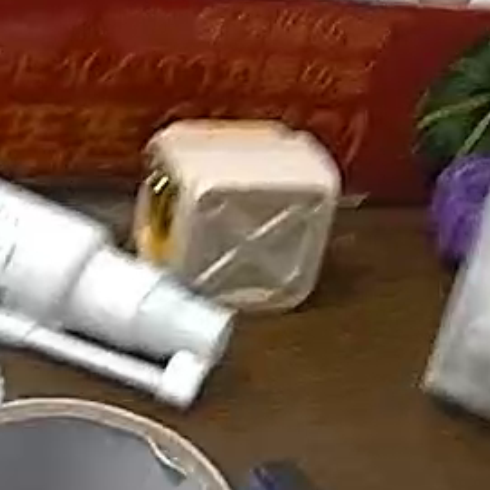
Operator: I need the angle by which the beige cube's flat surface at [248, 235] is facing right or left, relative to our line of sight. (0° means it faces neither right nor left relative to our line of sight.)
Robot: 23 degrees right.
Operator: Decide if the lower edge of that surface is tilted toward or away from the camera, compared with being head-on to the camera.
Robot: Away from the camera.
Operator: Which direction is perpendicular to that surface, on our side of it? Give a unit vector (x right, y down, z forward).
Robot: [0.34, 0.52, -0.78]
